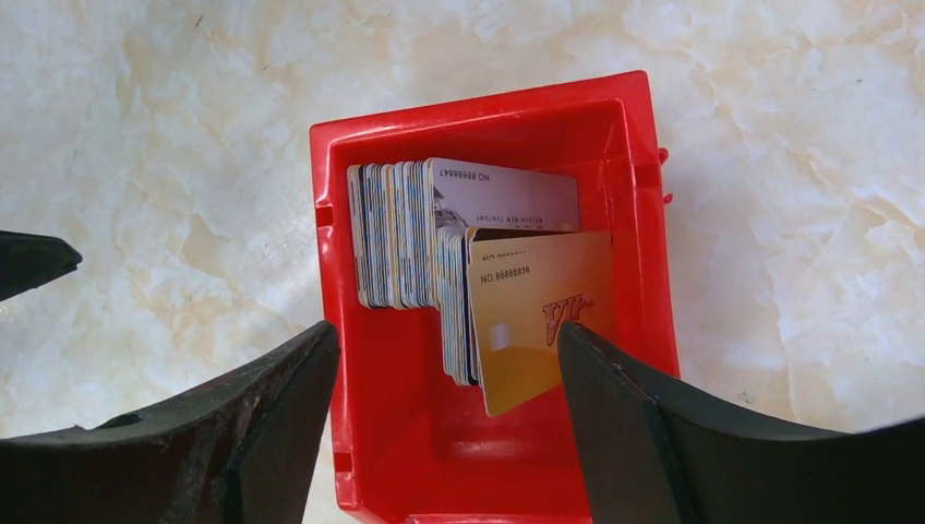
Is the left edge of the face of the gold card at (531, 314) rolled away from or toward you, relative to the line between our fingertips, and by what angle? 38 degrees toward
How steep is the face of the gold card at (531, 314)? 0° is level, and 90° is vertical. 51 degrees
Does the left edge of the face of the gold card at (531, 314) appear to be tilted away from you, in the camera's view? nope
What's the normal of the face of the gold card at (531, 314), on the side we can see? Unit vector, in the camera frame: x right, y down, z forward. x=0.62, y=-0.08, z=-0.78
